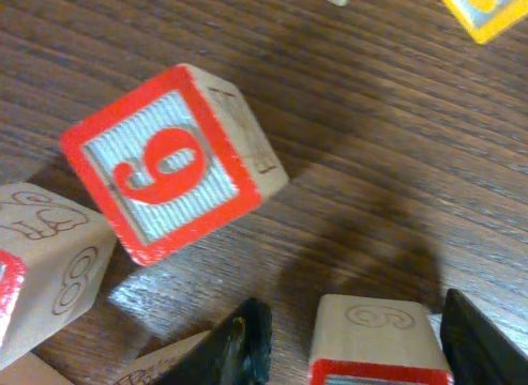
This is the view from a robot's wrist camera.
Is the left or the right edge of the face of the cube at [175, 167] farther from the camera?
left
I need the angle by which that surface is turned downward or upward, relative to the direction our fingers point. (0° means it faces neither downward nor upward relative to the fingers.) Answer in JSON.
{"direction": "up", "degrees": 18}
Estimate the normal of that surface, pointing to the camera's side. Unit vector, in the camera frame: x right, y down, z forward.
x=-0.25, y=0.15, z=-0.96
